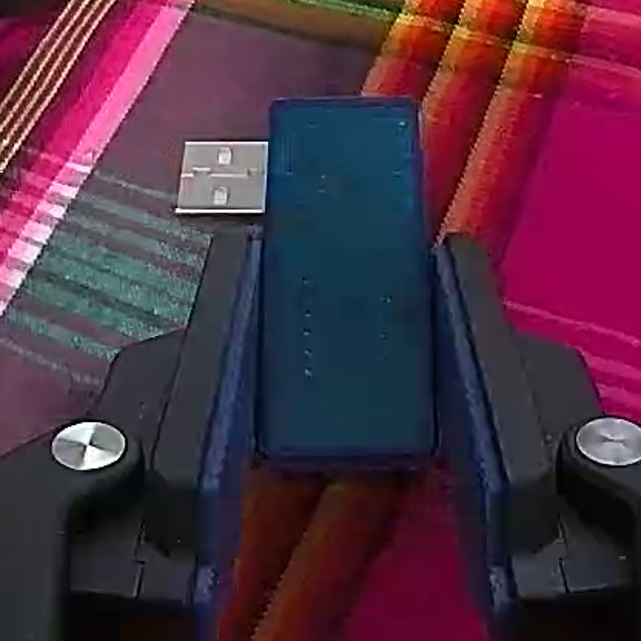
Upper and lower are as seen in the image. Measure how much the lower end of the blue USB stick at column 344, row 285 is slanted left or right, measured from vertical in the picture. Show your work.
Ends: lower column 345, row 471; upper column 342, row 98
Result: 0 deg

